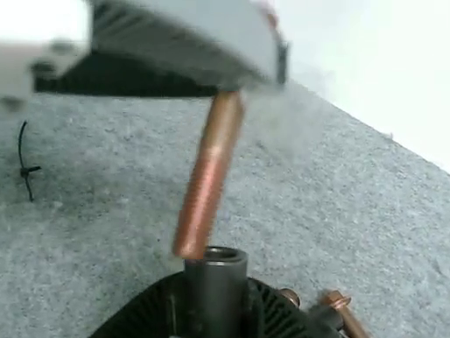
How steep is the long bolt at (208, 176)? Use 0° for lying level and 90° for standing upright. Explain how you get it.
Ends: upper (231, 90); lower (185, 259)
Axis, lower to upper (right, down, forward): x=0.26, y=-0.95, z=0.18
Up: x=0.21, y=-0.81, z=-0.55
Result: 46 degrees
